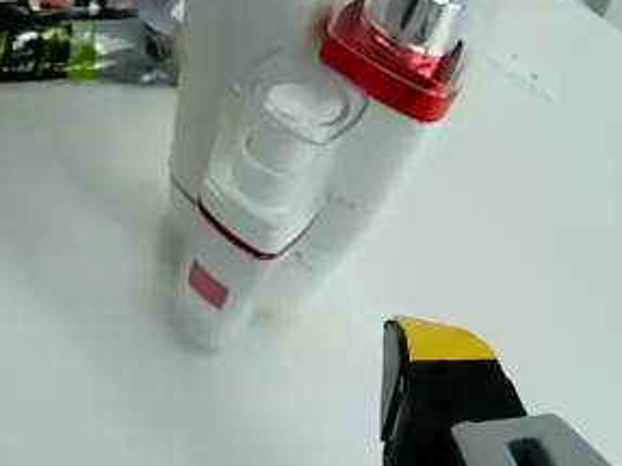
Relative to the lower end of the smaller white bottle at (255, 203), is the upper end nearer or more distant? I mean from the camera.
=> Nearer.
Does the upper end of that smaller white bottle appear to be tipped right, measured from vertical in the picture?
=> Yes.
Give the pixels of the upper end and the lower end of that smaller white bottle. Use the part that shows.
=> (315, 63) and (186, 339)
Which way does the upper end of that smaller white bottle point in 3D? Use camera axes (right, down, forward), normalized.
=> (0.39, -0.63, -0.68)
